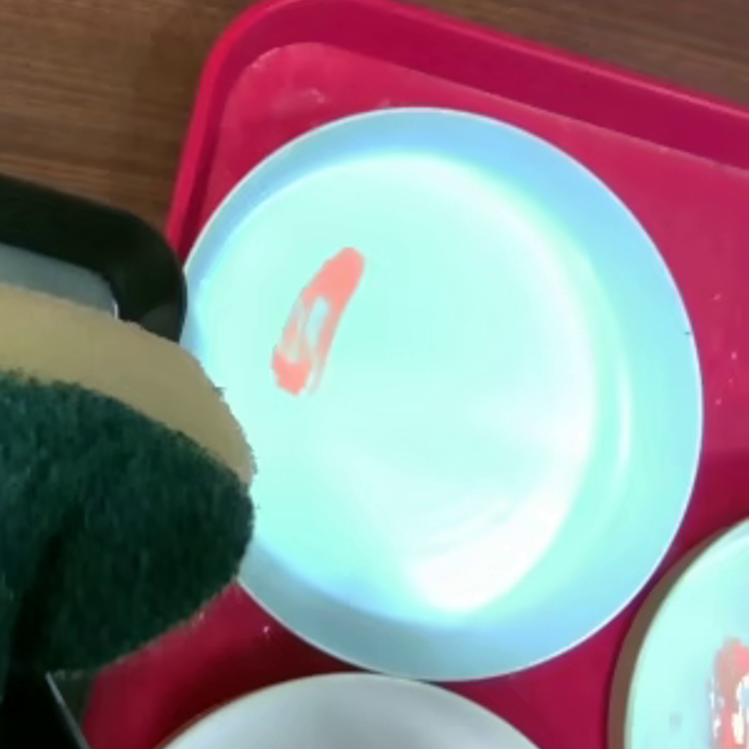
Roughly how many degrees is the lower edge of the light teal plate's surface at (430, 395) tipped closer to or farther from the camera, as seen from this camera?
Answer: Closer by 3 degrees
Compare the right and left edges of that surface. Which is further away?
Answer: Right
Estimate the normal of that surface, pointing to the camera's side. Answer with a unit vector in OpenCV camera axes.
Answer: (0.53, -0.07, -0.84)
